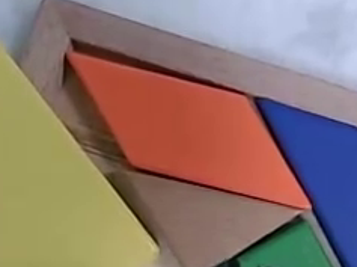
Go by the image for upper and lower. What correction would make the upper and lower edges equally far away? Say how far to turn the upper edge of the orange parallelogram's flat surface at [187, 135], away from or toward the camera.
turn it 6° toward the camera
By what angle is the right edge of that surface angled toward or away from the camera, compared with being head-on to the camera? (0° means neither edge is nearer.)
4° toward
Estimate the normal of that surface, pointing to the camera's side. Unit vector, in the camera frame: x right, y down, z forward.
[-0.08, -0.11, -0.99]
